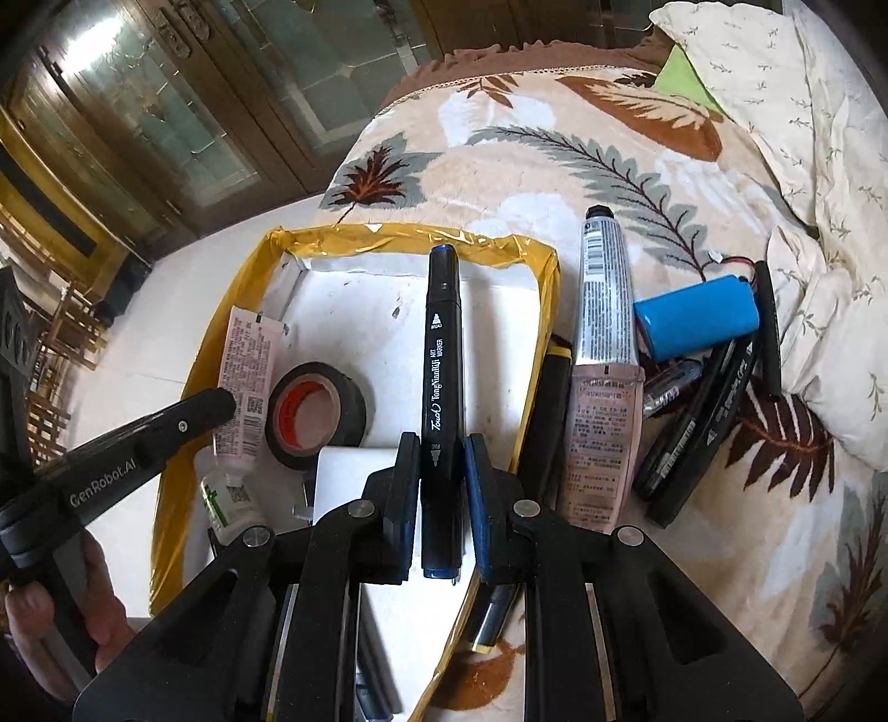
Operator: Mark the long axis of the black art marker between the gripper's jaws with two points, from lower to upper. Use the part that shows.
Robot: [442, 581] and [443, 244]
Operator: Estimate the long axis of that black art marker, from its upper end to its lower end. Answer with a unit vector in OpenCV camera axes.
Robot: [0.00, 0.92, -0.39]
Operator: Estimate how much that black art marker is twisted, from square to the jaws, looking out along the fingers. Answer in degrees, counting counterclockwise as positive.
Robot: 0
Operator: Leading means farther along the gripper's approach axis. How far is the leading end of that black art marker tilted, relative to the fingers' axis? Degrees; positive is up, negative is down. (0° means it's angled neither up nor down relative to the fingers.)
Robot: 53
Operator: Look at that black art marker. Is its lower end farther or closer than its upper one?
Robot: Closer
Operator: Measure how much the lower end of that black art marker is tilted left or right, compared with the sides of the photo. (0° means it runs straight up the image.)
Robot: 0 degrees
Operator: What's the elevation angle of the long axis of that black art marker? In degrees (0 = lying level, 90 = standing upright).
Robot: 1 degree
